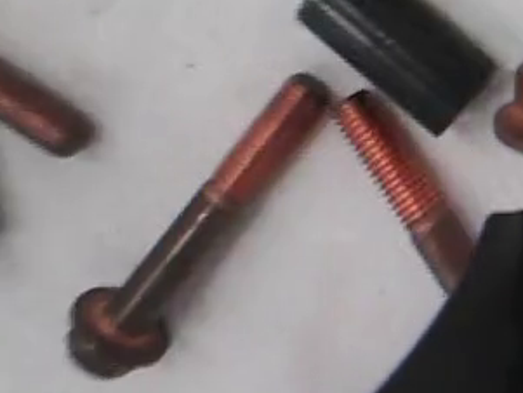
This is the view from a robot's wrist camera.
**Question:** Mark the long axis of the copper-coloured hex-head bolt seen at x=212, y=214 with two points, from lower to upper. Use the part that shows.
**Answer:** x=84, y=368 and x=321, y=82

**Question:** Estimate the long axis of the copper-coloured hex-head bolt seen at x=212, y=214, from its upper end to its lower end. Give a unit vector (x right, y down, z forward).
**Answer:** (-0.54, 0.68, 0.49)

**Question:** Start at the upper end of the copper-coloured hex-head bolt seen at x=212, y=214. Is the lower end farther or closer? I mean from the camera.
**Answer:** Farther.

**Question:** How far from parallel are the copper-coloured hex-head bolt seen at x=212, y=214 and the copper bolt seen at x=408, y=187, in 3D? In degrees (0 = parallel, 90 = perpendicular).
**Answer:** 73°.

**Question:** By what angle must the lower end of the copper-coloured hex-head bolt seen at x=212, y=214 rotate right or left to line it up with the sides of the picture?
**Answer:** Turn it 40° right.

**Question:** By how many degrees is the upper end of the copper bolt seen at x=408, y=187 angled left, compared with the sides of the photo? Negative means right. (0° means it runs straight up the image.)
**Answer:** 32

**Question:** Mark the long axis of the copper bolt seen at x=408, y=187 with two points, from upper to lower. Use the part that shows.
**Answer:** x=352, y=95 and x=466, y=280

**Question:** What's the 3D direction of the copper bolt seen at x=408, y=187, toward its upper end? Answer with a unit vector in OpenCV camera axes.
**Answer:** (-0.53, -0.85, 0.00)

